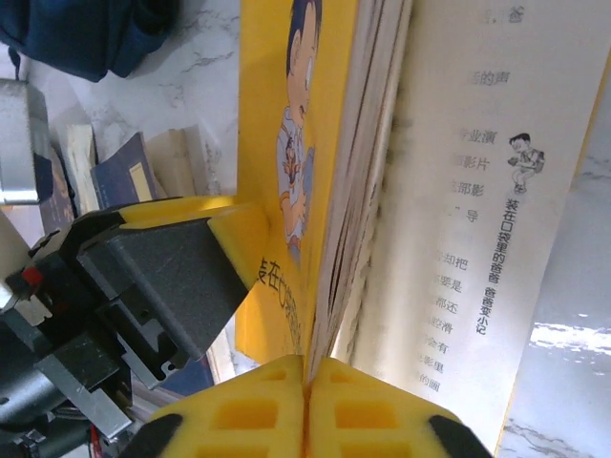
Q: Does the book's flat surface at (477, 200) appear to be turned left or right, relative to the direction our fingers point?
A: left
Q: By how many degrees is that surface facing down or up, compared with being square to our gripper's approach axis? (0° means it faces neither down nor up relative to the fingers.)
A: up by 12 deg
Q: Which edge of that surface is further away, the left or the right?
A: left
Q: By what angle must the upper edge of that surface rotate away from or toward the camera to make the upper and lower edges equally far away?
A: turn it away from the camera by 6 deg
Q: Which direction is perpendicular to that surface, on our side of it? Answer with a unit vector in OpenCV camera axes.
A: x=-0.64, y=0.17, z=-0.75
